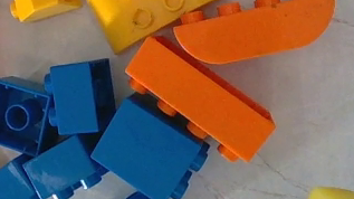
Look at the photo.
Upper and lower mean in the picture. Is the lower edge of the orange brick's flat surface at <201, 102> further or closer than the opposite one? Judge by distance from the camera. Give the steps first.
Normal (right, down, forward): x=-0.13, y=0.15, z=-0.98
Result: Further
